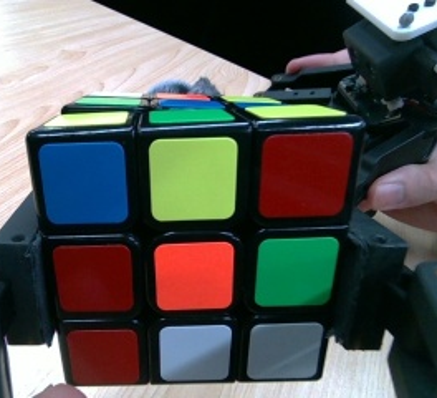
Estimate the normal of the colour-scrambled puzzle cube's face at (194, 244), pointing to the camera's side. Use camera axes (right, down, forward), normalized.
[0.17, 0.29, -0.94]
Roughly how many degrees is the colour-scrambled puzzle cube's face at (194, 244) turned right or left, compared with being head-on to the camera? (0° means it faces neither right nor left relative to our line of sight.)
Right by 7 deg.
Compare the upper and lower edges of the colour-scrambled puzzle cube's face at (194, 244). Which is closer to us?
The upper edge.
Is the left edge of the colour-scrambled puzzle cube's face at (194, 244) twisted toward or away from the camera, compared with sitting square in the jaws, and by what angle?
Away from the camera by 2 deg.
